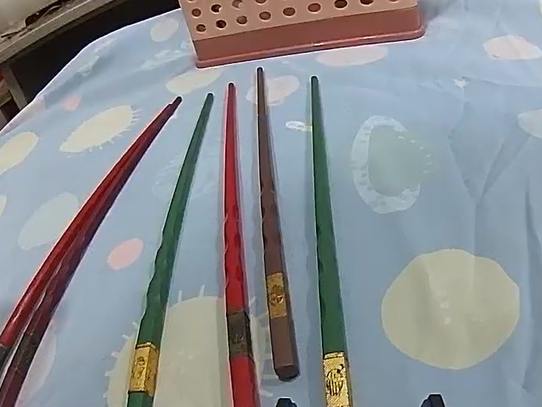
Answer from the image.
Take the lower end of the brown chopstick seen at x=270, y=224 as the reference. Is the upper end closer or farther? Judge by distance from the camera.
farther

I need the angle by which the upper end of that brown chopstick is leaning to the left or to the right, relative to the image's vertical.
5 degrees left

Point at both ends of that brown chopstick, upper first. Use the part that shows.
x=260, y=67 and x=288, y=381

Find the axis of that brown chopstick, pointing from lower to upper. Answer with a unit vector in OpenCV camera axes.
[-0.06, -0.61, 0.79]

